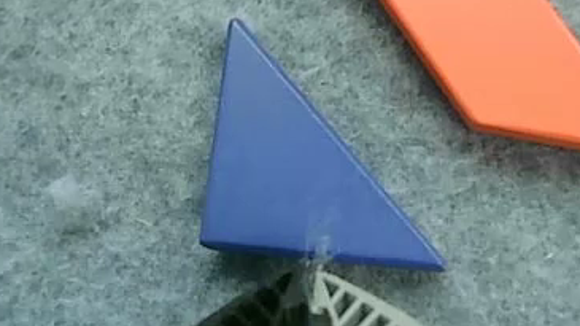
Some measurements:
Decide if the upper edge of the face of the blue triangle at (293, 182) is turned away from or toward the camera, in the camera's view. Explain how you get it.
Normal (right, down, forward): x=-0.14, y=-0.19, z=-0.97
Result: Away
